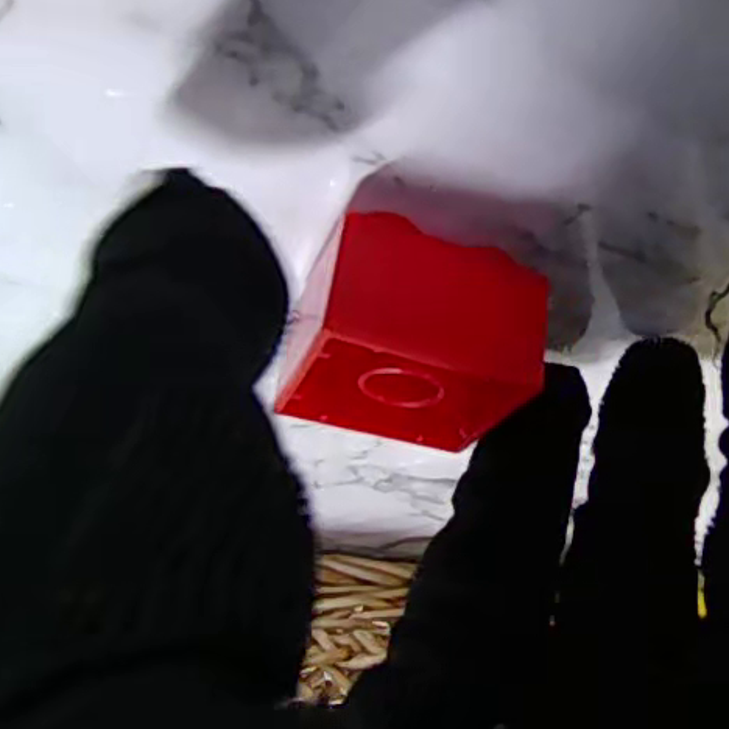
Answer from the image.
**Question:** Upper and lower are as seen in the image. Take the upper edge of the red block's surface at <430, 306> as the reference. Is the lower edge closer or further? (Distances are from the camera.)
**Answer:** Closer.

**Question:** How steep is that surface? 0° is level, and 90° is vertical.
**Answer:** 90 degrees.

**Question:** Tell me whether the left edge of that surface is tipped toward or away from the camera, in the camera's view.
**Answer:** Toward the camera.

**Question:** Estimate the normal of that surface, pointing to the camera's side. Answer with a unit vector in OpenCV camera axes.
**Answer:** x=0.31, y=-0.37, z=-0.88

